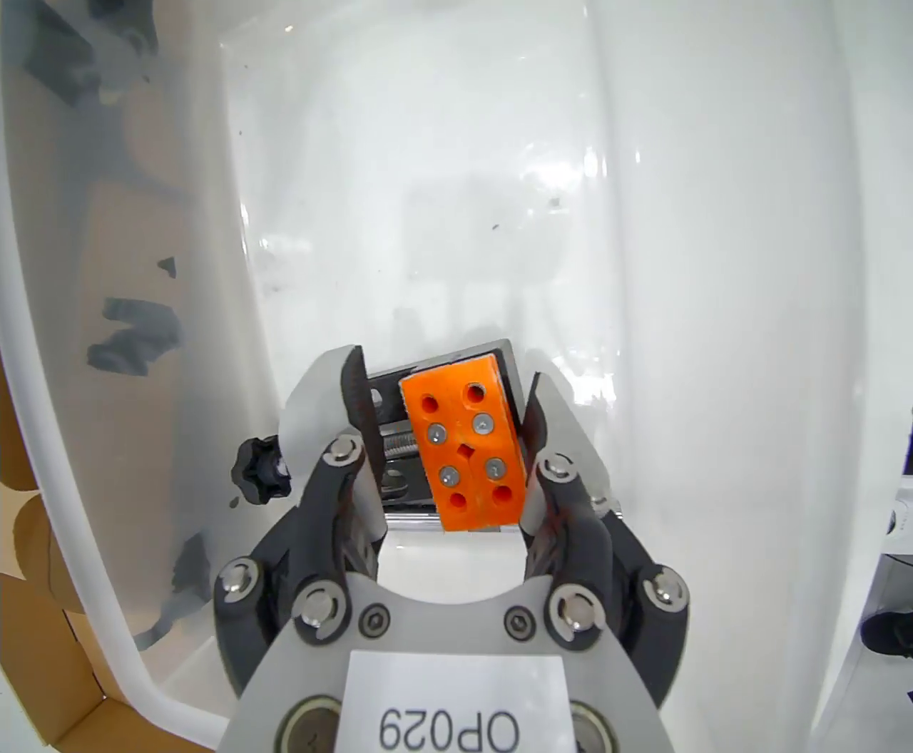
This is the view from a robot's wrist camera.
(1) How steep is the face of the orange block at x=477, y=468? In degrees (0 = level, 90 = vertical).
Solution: 3°
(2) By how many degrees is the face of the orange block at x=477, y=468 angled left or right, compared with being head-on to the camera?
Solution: Left by 9°
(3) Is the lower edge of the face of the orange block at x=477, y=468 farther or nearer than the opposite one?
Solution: Farther
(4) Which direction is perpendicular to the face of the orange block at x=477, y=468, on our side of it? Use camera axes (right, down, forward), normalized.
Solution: (-0.20, 0.20, -0.96)
